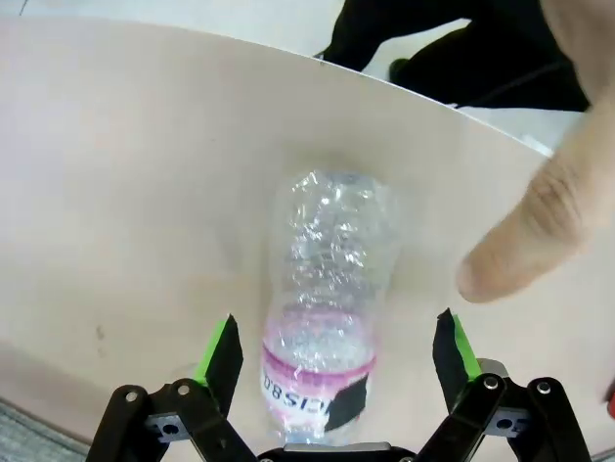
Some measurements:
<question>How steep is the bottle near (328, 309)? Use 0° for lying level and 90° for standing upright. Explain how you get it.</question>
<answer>Ends: upper (350, 172); lower (304, 445)
Axis, lower to upper (right, down, forward): x=0.16, y=-0.99, z=0.00
Up: x=0.07, y=0.24, z=-0.97
Result: 13 degrees</answer>
